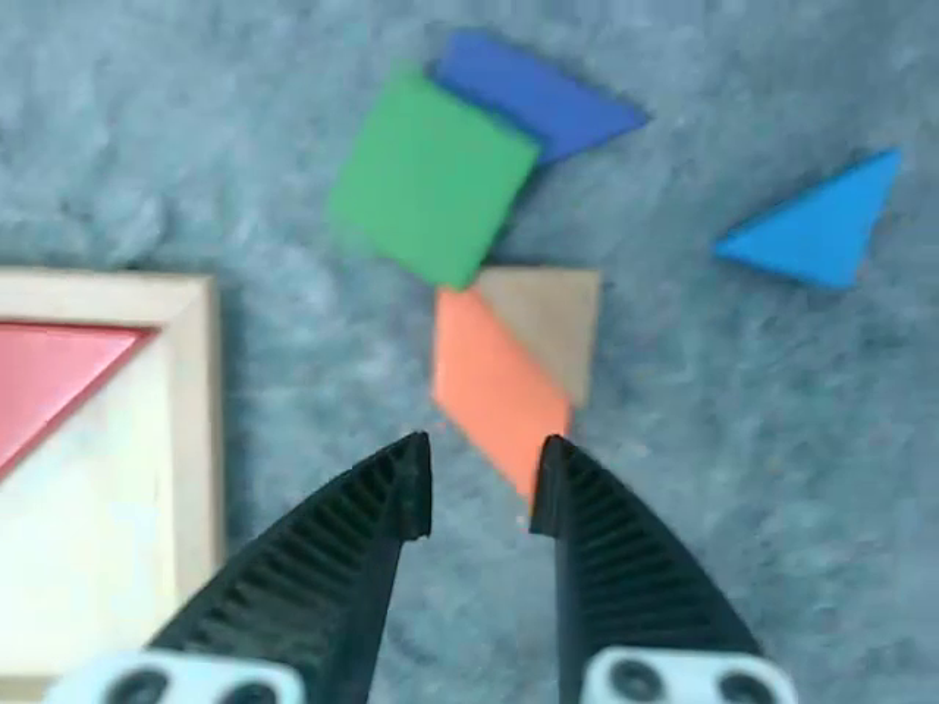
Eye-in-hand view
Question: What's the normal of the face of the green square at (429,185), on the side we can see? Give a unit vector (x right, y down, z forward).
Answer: [0.05, 0.21, -0.98]

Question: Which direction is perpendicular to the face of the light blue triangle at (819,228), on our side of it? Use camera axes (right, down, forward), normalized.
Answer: [0.03, 0.21, -0.98]

